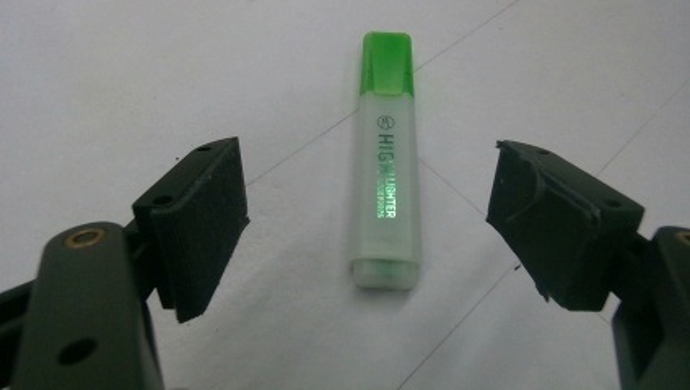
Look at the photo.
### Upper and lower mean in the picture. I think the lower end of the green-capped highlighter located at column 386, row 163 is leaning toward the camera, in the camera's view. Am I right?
Yes.

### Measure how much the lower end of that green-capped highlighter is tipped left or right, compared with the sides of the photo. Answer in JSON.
{"direction": "left", "degrees": 1}

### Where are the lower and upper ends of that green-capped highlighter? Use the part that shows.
column 385, row 287 and column 387, row 32

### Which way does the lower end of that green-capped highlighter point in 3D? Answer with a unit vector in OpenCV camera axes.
(-0.06, 0.89, -0.44)

